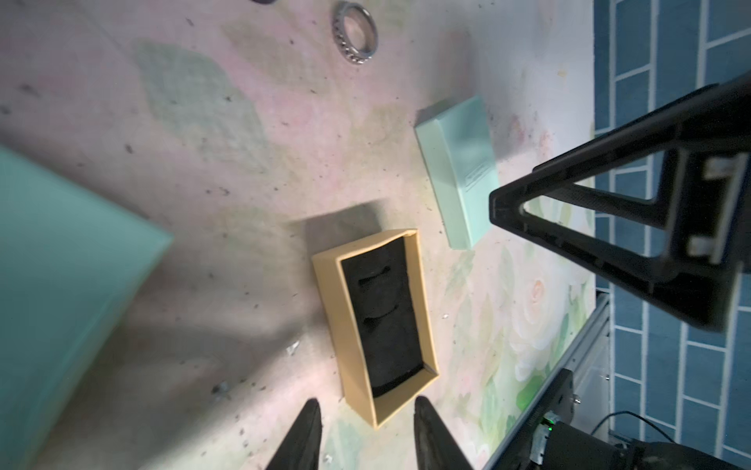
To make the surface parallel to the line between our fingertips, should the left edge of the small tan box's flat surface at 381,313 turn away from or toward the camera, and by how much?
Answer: turn it away from the camera by 35 degrees
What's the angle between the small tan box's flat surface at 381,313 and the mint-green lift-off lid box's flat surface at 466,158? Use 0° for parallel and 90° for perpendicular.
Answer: 1 degree
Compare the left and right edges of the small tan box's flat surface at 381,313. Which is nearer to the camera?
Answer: the left edge
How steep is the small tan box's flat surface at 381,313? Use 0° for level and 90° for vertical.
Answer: 2 degrees
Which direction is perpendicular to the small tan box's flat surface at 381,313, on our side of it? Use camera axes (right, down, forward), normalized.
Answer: x=0.60, y=0.04, z=-0.80
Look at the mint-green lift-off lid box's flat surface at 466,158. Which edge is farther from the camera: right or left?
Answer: the right edge
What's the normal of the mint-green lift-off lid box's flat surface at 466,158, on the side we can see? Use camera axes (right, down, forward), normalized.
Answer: x=0.61, y=0.03, z=-0.79
